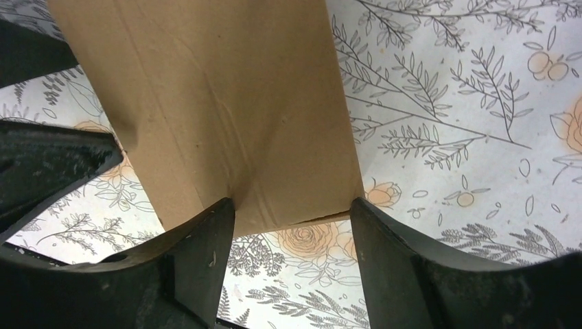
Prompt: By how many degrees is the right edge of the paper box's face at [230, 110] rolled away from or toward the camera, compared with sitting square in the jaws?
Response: 1 degree away from the camera

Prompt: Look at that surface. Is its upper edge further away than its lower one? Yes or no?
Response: no

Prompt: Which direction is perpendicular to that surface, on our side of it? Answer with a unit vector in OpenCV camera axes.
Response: x=0.00, y=0.37, z=-0.93

